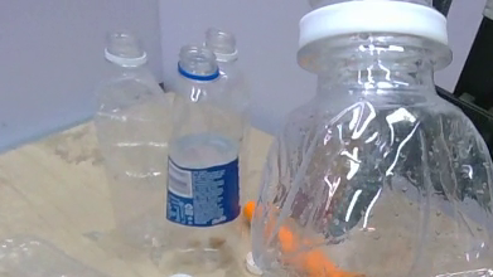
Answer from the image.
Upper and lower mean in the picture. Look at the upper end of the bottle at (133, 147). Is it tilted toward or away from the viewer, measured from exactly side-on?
Toward the viewer.
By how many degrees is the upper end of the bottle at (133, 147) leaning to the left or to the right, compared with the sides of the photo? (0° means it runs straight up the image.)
To the left by 4°.
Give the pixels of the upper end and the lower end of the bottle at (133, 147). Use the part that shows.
(126, 32) and (140, 250)
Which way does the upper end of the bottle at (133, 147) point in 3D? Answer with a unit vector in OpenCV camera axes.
(0.11, -0.92, -0.36)
